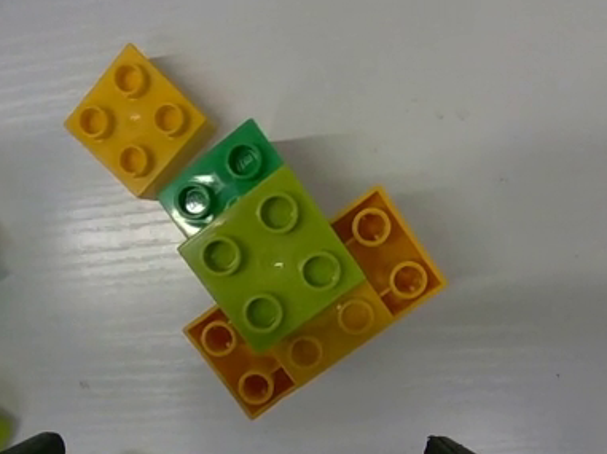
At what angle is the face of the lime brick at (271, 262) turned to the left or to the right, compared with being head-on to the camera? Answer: left by 3°
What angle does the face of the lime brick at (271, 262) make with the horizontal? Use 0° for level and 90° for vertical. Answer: 2°
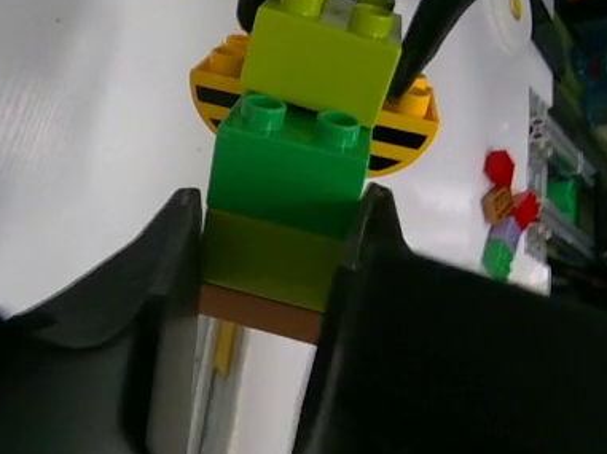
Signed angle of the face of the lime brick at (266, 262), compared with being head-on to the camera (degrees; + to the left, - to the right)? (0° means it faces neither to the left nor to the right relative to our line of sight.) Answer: 9
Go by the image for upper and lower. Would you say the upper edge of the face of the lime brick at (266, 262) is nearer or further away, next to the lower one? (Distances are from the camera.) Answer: nearer
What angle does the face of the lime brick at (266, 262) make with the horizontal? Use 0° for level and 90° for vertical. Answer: 59°
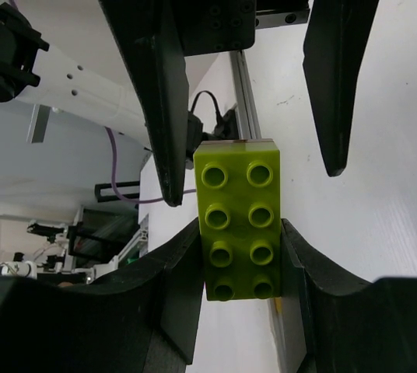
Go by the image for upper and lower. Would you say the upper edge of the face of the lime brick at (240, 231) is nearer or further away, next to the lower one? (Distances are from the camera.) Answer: nearer
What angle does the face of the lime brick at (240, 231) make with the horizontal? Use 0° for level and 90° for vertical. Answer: 61°
